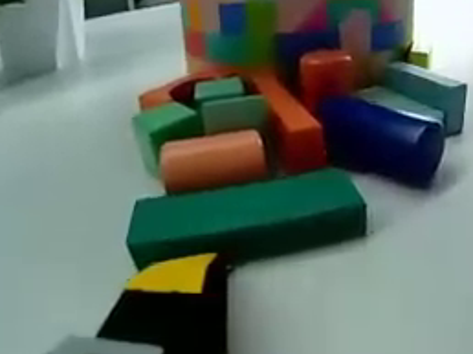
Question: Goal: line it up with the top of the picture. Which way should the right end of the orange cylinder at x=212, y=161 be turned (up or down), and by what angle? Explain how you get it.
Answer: Ends: right x=264, y=152; left x=159, y=170
Result: Turn it 10° down

